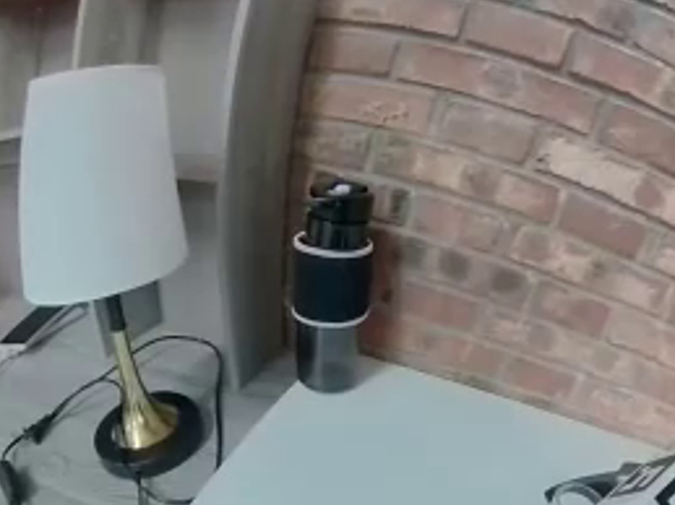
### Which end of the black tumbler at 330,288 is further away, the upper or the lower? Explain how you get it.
Ends: upper 341,181; lower 327,391
Axis, lower to upper (right, down, forward): (0.09, -0.96, -0.25)
Result: lower

